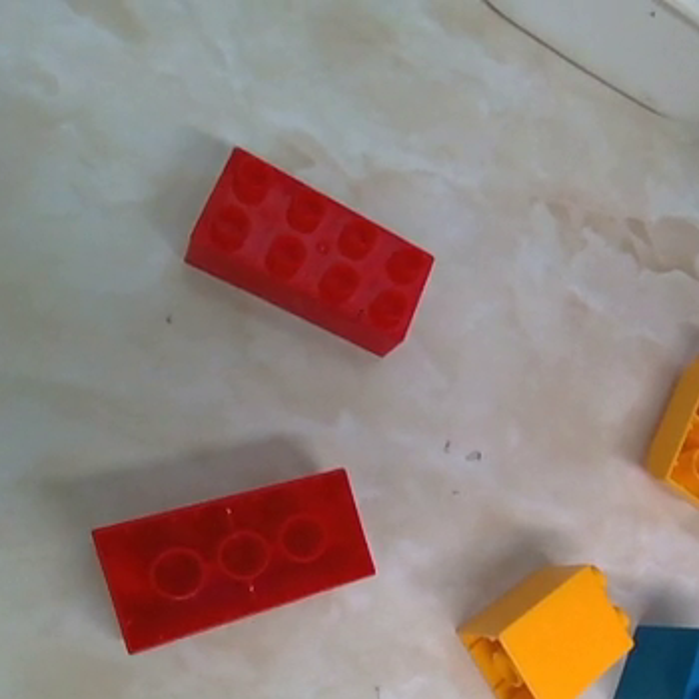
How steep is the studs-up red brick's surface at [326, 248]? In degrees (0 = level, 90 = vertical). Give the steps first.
Normal (right, down, forward): [0.29, -0.22, -0.93]
Up: [0.27, -0.27, -0.93]
Result: 3°
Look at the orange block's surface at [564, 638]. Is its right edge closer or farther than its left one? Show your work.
Normal (right, down, forward): [0.26, -0.27, -0.93]
Result: farther
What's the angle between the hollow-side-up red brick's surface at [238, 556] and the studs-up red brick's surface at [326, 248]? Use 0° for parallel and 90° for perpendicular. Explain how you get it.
Normal (right, down, forward): [0.30, -0.24, -0.92]
Other normal: [0.29, -0.22, -0.93]
Result: 2°
